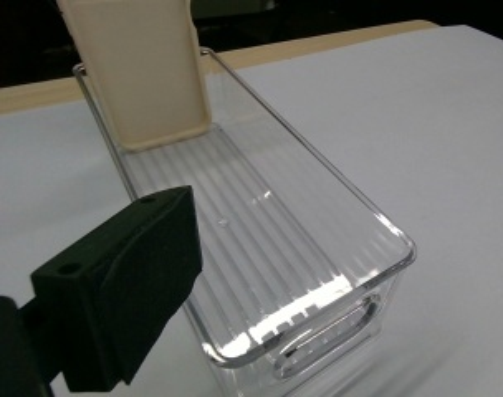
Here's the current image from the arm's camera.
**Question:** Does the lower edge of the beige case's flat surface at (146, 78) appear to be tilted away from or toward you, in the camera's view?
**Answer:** away from me

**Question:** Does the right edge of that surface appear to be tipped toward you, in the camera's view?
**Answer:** no

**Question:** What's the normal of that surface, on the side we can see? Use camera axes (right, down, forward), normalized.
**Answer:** x=0.42, y=0.54, z=-0.73

